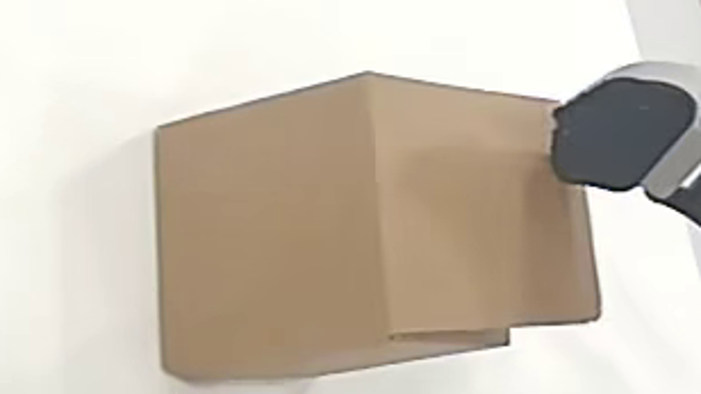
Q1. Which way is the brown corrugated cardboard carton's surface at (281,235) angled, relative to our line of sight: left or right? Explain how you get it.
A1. Normal (right, down, forward): [-0.62, -0.05, -0.78]
Result: Left.

